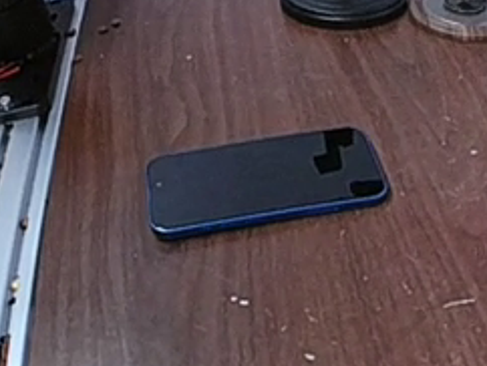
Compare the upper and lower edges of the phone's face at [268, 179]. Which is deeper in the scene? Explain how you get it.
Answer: Normal (right, down, forward): (-0.10, -0.73, -0.67)
Result: Upper.
